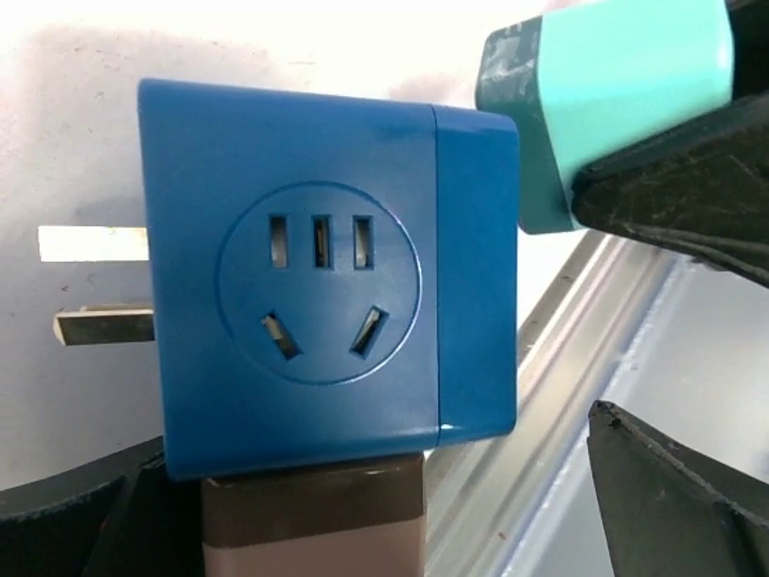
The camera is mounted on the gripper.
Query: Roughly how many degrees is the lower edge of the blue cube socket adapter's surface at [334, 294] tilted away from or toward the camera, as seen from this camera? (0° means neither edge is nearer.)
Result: 2 degrees away.
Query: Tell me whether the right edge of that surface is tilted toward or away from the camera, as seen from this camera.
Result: Away.
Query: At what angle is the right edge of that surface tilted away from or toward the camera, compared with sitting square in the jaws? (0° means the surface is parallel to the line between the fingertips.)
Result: 22 degrees away.
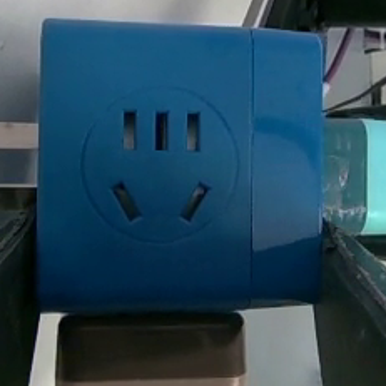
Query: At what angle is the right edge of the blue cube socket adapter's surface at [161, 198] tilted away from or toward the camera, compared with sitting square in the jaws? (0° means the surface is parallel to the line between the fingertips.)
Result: 10 degrees away.
